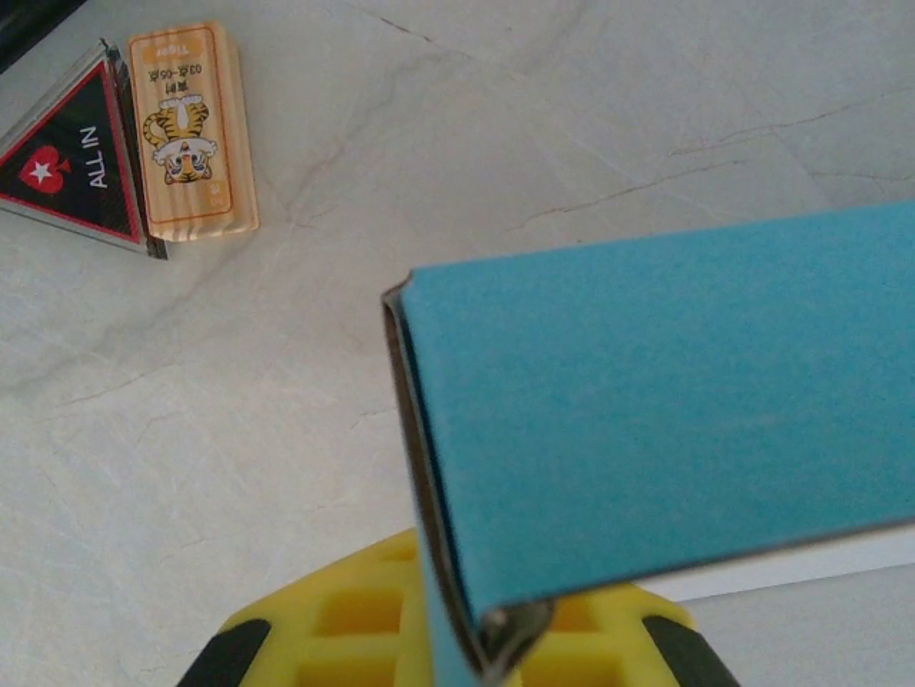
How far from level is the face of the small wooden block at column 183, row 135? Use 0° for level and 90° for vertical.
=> 2°
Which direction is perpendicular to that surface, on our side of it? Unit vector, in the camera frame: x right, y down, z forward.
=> (-0.03, 0.00, -1.00)
